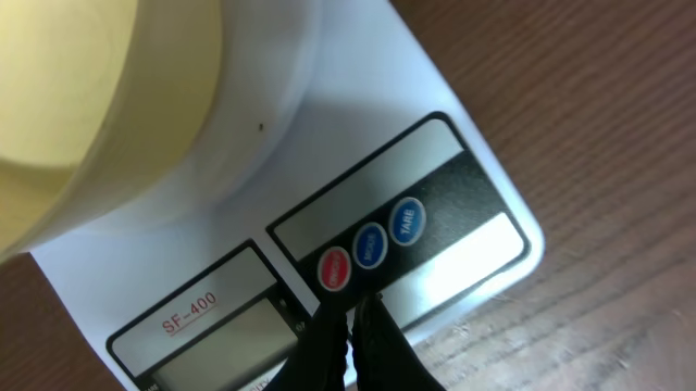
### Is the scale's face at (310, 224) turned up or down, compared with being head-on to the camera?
Down

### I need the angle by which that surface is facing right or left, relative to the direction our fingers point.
4° left

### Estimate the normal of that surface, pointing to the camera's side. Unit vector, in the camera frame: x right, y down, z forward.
x=-0.07, y=0.11, z=-0.99

